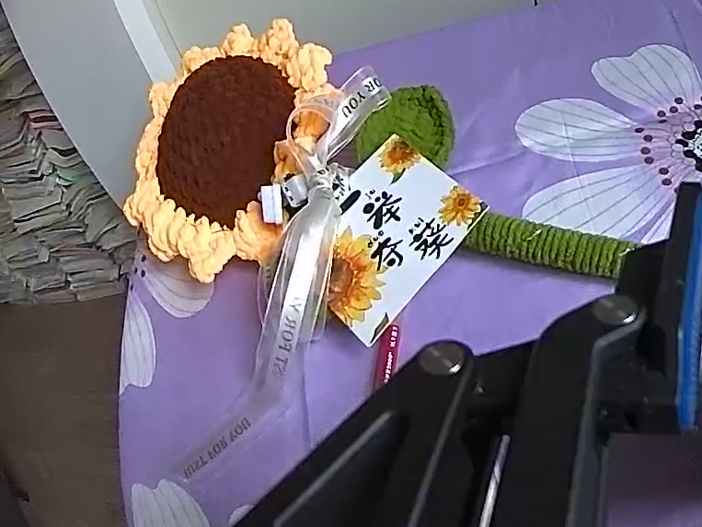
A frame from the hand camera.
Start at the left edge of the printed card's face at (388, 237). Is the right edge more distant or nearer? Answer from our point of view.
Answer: Nearer.
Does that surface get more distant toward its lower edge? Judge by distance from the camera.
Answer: No.
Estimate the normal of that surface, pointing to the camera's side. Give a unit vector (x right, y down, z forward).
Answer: (-0.40, -0.42, -0.82)
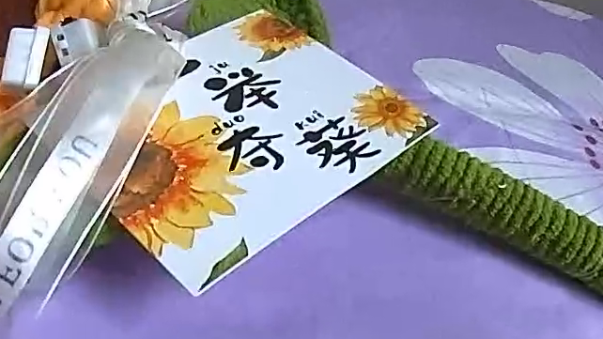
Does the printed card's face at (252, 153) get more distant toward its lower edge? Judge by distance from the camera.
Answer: No.
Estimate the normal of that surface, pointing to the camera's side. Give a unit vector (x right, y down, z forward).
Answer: (0.16, -0.67, -0.72)
